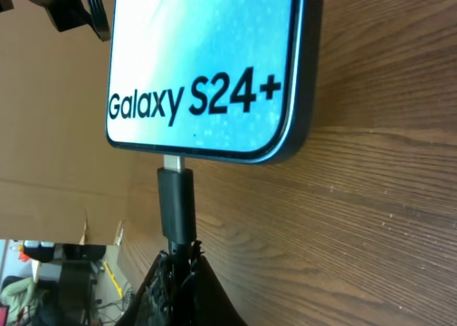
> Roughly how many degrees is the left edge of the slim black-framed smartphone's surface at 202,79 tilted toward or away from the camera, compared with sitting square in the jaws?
44 degrees away
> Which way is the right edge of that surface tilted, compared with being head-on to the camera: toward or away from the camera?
toward
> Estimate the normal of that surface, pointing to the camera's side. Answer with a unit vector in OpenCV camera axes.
(-0.60, -0.04, -0.80)
